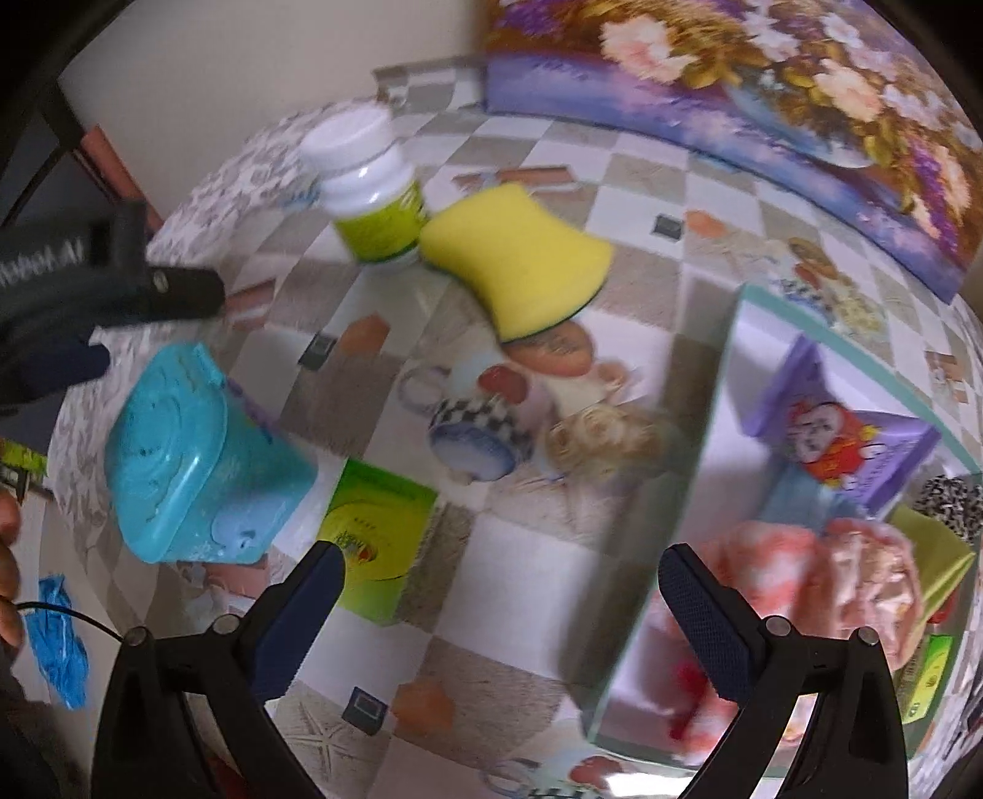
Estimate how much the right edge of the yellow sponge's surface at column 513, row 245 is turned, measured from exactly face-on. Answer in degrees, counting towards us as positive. 5
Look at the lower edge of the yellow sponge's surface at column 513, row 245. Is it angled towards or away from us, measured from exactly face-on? towards
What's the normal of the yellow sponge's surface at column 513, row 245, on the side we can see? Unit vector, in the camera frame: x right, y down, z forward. (-0.11, -0.37, -0.92)
